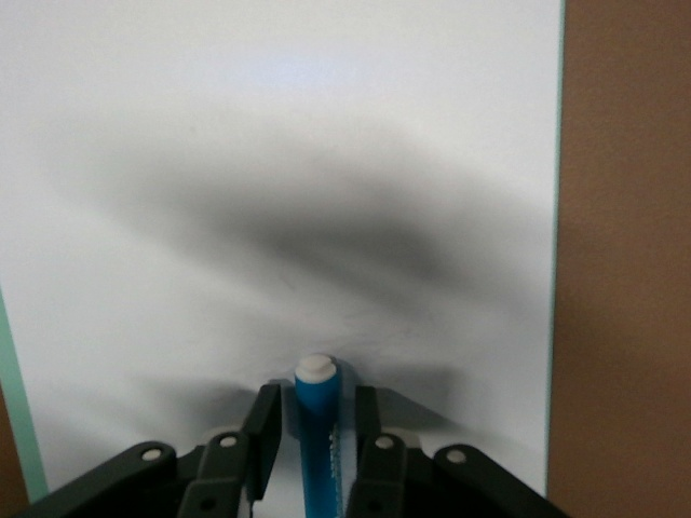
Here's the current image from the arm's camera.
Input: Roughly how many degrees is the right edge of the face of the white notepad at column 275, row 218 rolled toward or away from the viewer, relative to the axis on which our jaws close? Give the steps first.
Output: Normal (right, down, forward): (-0.06, 0.20, -0.98)
Line between the fingertips: (1.00, -0.01, 0.00)
Result: 4° toward.
